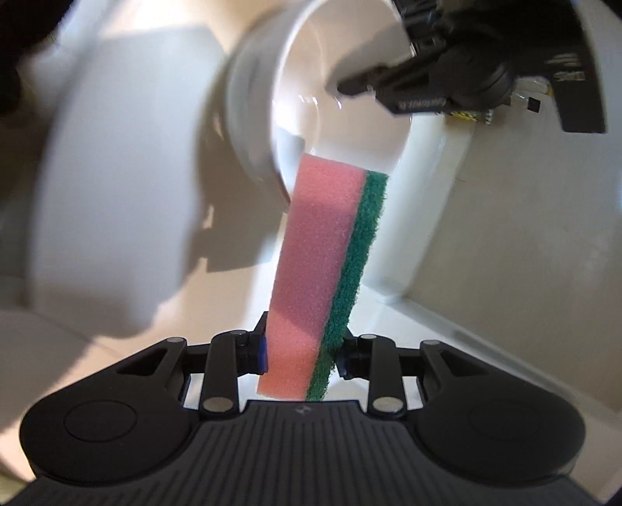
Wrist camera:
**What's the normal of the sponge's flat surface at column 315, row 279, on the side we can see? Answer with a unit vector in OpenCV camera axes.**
[-0.07, 0.16, -0.98]

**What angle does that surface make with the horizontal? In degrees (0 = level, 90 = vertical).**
57 degrees

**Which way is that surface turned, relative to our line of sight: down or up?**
down

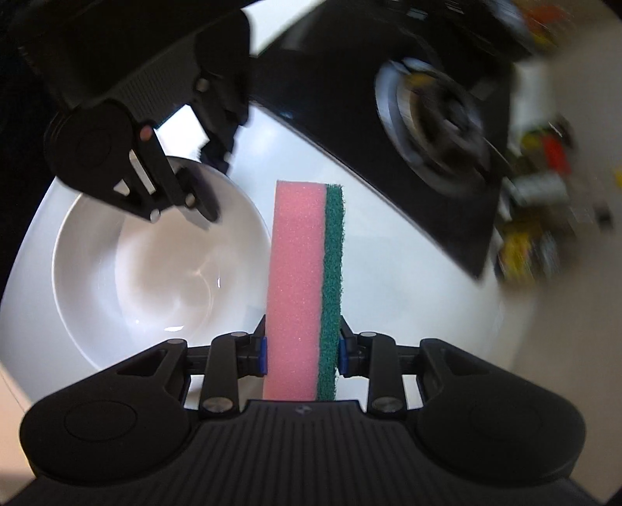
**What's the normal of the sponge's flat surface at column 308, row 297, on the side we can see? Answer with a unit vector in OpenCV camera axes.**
[0.01, -0.15, -0.99]

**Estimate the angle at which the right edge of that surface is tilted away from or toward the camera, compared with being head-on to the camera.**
0 degrees

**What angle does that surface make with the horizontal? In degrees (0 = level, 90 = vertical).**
20 degrees

